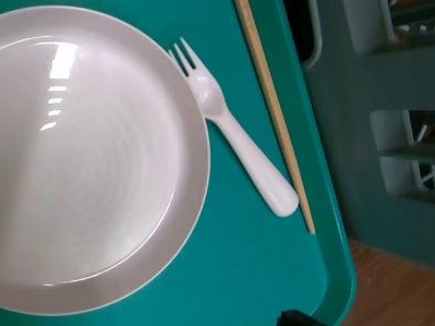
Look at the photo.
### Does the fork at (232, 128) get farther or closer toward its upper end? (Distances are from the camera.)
Closer.

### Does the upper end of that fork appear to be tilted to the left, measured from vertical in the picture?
Yes.

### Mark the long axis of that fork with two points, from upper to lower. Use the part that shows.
(174, 43) and (290, 214)

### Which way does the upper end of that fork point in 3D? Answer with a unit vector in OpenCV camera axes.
(-0.52, -0.73, -0.45)

